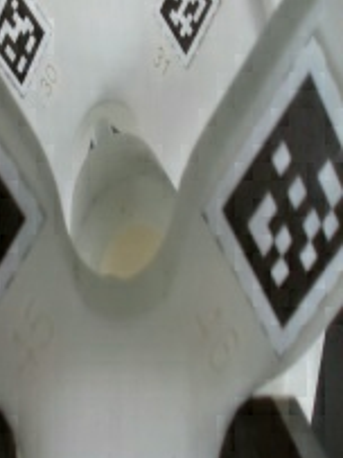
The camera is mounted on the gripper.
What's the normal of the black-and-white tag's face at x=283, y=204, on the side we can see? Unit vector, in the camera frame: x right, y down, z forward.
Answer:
(0.21, 0.36, -0.91)
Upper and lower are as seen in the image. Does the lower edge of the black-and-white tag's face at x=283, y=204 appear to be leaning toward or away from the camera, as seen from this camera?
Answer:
Away.
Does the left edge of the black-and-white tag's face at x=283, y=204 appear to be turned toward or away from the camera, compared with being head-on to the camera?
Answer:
Toward.
